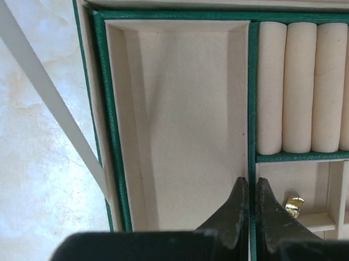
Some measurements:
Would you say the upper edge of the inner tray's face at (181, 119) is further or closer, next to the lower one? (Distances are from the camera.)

closer

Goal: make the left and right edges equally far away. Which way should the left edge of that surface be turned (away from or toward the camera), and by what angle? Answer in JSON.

{"turn": "toward", "degrees": 6}

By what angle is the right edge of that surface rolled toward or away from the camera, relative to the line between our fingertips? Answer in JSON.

{"direction": "away", "degrees": 9}

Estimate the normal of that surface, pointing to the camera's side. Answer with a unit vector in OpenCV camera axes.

[-0.12, 0.18, -0.98]

